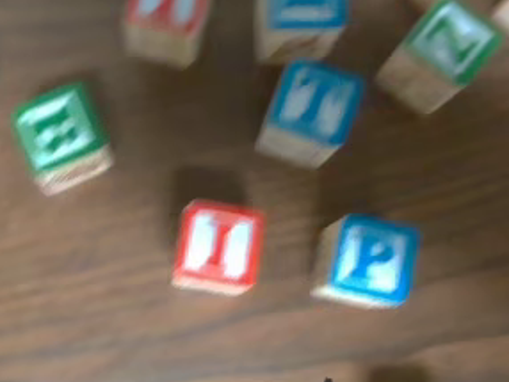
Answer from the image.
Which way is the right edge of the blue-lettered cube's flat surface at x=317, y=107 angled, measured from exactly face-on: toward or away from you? Away.
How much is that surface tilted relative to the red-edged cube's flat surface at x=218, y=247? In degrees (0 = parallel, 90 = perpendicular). 1°.
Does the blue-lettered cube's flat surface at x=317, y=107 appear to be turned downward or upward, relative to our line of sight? Up.
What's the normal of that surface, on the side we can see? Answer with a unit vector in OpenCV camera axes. x=0.14, y=-0.22, z=-0.97
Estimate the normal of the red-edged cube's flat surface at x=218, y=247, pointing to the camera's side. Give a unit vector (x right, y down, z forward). x=0.14, y=-0.21, z=-0.97
